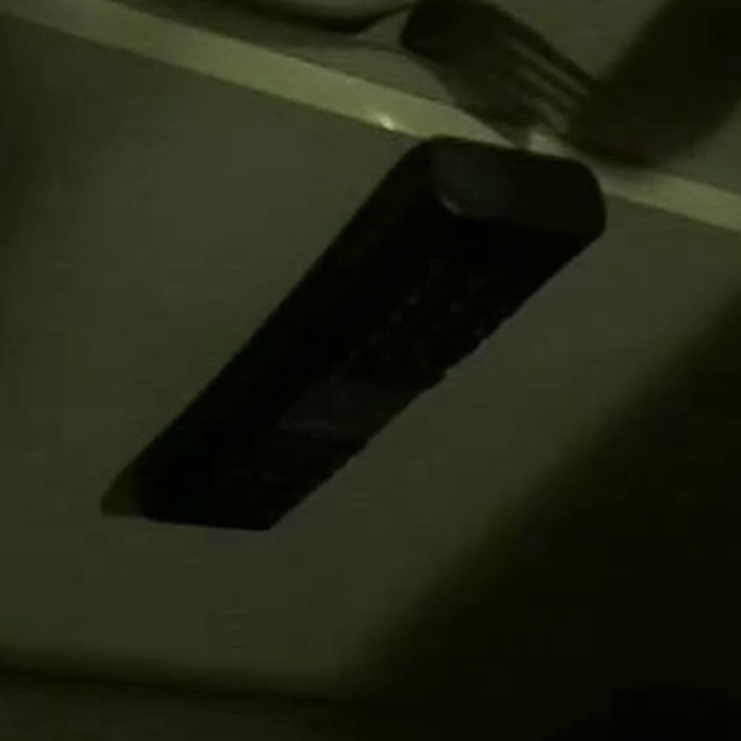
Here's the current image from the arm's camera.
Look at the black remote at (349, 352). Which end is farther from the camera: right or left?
Left
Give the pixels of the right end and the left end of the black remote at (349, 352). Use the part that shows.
(567, 145) and (143, 548)
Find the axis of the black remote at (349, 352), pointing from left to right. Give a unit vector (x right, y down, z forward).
[0.51, -0.47, -0.72]
